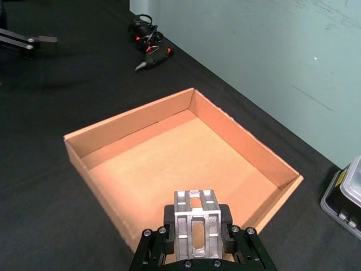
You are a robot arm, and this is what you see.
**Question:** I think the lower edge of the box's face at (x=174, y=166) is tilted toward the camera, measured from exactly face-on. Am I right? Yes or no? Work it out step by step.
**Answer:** Normal (right, down, forward): (0.21, -0.66, -0.72)
Result: yes

